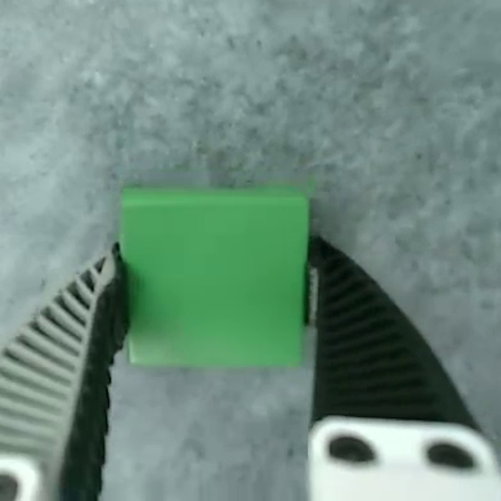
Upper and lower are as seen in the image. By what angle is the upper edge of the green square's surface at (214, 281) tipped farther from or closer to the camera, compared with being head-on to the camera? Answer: 22° closer to the camera
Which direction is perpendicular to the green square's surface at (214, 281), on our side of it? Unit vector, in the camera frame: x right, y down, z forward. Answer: (0.04, 0.32, -0.95)
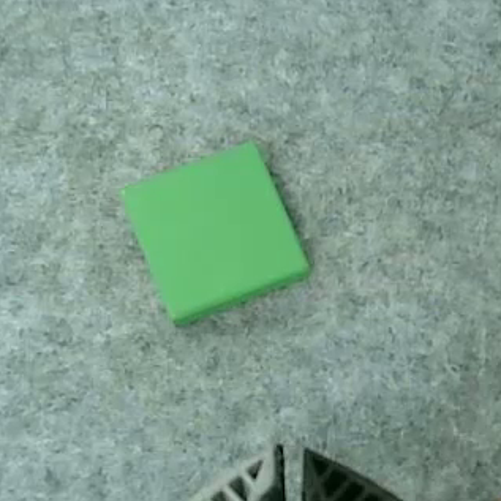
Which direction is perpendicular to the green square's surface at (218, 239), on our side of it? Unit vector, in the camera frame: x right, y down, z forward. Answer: (-0.04, -0.30, -0.95)
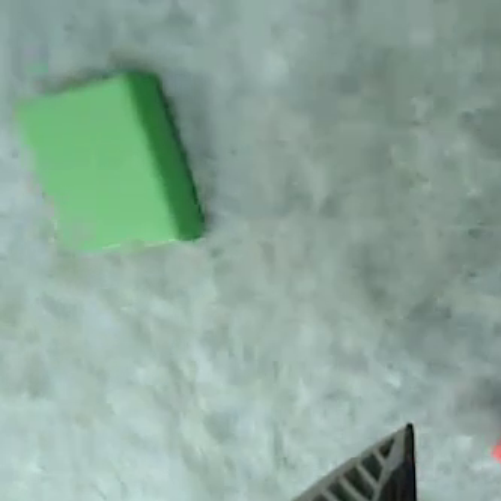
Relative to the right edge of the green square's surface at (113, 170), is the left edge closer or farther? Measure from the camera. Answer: Farther
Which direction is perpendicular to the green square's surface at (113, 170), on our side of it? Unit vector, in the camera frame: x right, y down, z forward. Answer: (-0.60, 0.25, -0.76)
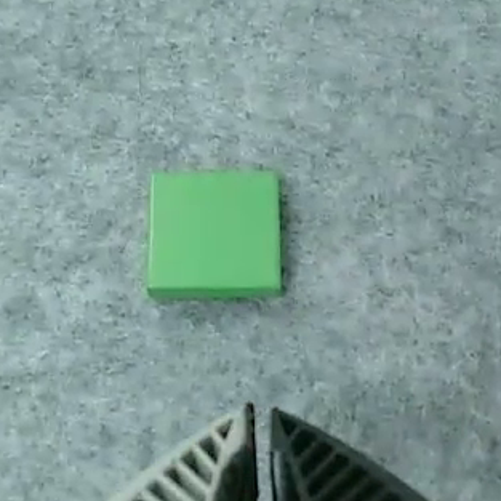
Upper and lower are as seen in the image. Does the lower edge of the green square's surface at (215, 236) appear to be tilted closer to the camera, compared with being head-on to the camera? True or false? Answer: True
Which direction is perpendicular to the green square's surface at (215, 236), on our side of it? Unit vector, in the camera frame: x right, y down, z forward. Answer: (-0.01, -0.39, -0.92)
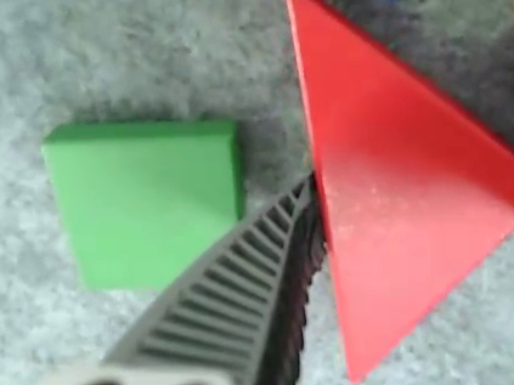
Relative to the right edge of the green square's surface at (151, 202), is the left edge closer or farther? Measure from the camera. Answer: Farther
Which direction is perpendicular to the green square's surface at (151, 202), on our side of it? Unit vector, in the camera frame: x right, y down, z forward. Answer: (-0.07, 0.54, -0.84)
